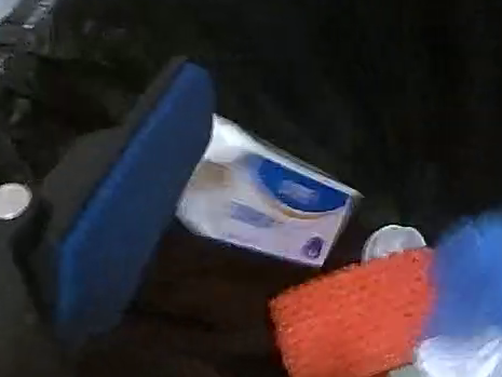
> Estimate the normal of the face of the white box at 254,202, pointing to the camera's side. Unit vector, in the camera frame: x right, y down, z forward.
[0.27, 0.52, -0.81]
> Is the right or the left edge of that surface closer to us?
Left
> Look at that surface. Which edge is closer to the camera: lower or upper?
Upper
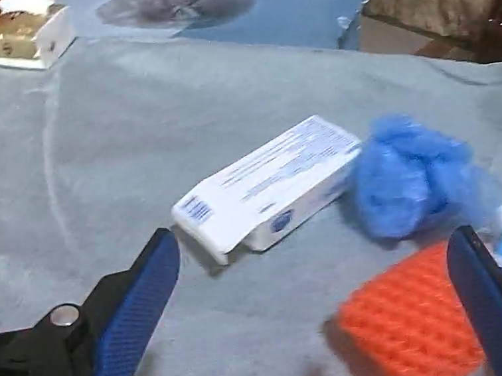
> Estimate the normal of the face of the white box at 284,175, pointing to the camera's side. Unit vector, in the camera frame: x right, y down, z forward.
[-0.08, -0.71, -0.70]
